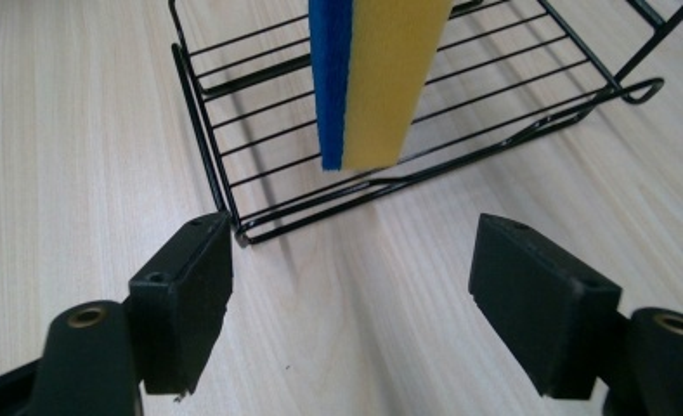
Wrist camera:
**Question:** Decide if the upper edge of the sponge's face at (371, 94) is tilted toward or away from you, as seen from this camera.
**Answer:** toward me

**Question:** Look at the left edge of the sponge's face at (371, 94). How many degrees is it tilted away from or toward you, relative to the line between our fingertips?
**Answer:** 2 degrees toward me

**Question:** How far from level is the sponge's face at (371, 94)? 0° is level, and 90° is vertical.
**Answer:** 89 degrees

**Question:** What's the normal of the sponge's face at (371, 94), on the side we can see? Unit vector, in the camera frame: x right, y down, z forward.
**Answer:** [0.06, 0.91, -0.41]

